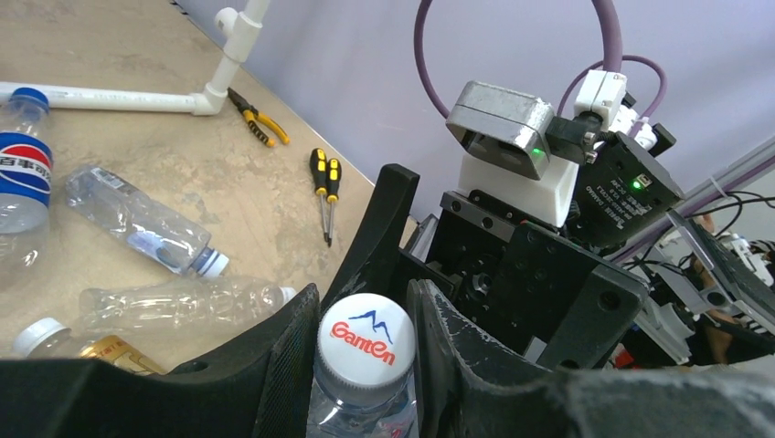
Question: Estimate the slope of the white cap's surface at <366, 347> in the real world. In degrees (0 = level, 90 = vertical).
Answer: 24°

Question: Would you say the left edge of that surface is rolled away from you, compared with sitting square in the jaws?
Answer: no

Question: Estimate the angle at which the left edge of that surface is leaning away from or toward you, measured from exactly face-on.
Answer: 11° toward

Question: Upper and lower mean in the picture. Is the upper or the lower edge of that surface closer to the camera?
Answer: lower

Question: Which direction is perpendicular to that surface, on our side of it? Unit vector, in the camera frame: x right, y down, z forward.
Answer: [0.22, -0.62, -0.75]

